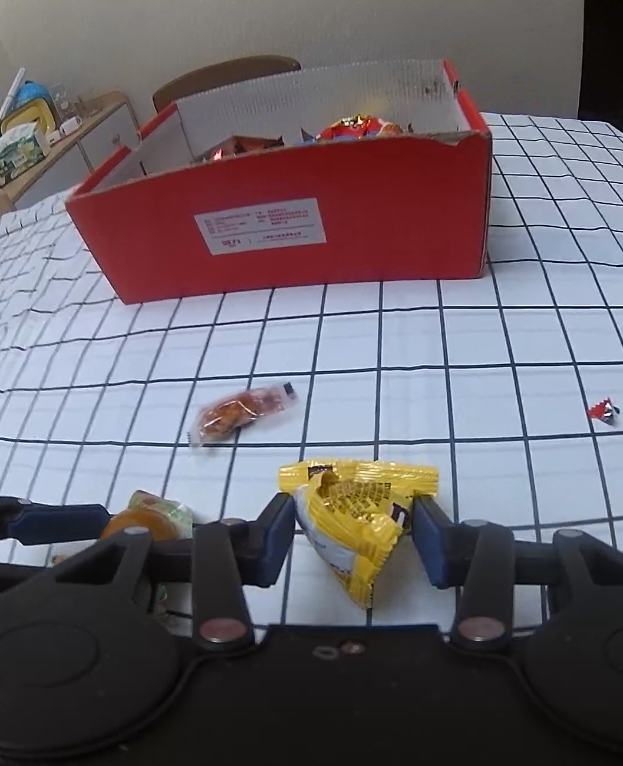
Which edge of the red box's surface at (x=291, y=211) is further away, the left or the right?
left
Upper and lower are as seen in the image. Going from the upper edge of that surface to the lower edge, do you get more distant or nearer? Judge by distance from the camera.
more distant
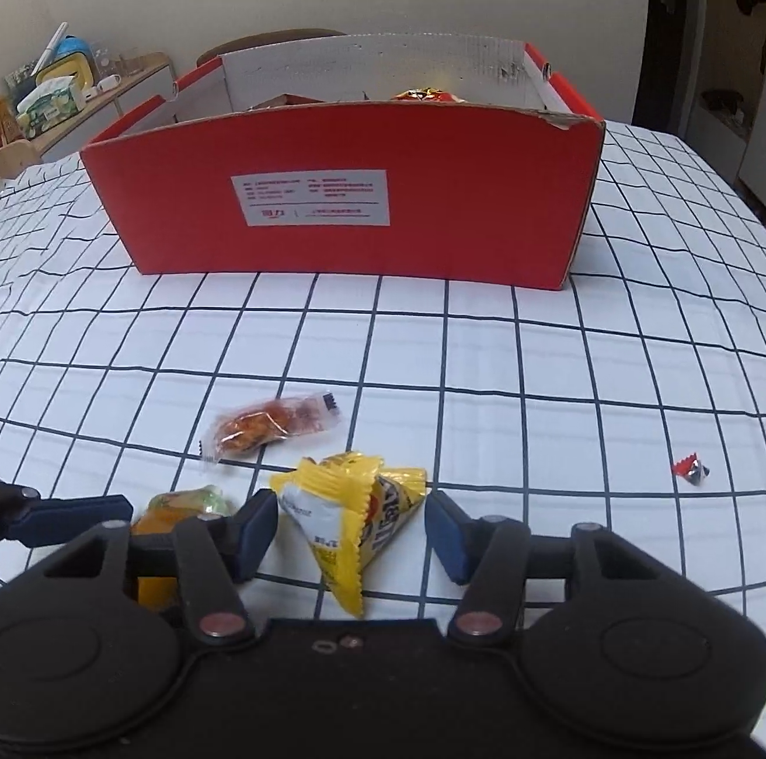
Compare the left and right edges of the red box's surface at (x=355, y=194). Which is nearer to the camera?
right
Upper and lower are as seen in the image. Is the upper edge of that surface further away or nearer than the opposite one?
nearer
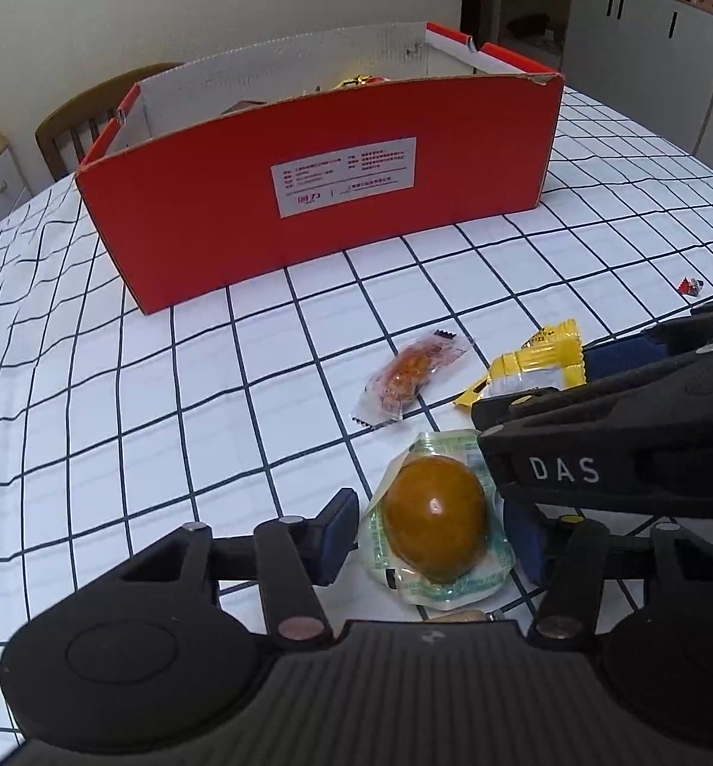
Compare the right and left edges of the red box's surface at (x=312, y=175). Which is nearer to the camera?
left
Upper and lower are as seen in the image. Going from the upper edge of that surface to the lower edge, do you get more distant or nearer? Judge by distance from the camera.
more distant
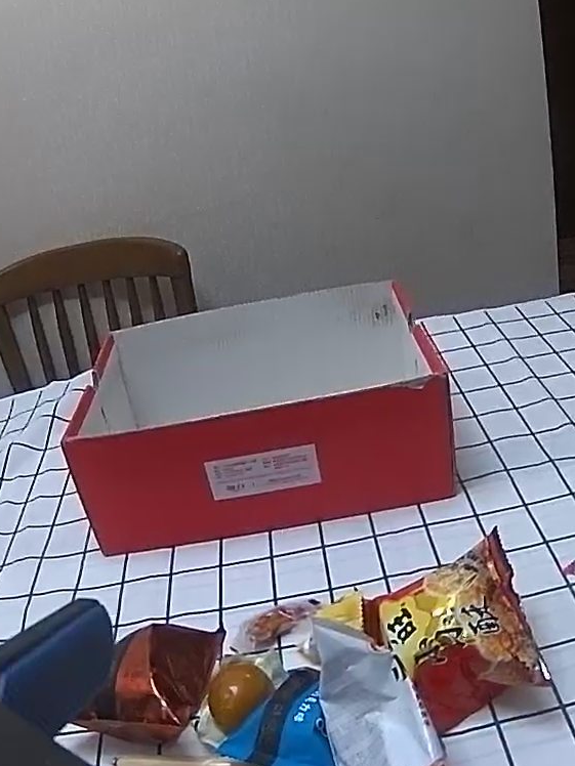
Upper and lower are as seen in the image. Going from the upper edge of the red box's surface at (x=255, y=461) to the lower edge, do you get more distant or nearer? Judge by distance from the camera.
more distant
